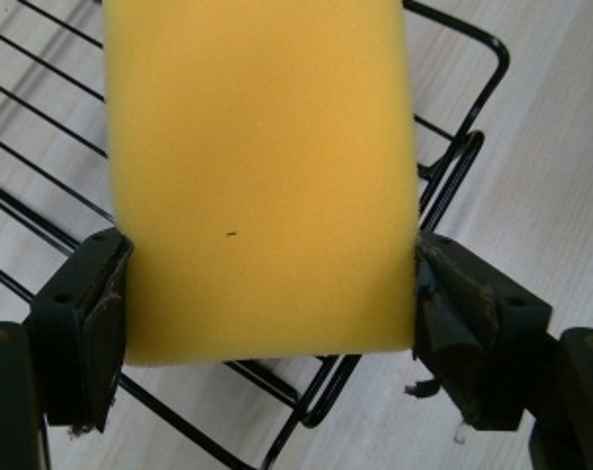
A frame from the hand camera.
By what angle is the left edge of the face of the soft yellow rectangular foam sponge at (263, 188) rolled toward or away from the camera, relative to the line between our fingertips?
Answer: 3 deg away from the camera
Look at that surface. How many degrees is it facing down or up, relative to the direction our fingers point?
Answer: 17 deg up
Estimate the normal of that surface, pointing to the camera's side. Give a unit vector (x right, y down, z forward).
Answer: [0.10, 0.00, -0.99]
